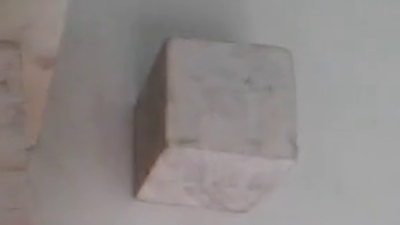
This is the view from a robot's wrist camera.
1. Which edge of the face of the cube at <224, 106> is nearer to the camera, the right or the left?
The left edge.
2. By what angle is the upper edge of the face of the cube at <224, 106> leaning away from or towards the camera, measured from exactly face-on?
Away from the camera by 32 degrees.
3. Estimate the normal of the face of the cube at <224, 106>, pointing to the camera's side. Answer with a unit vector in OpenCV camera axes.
x=0.28, y=-0.50, z=-0.82
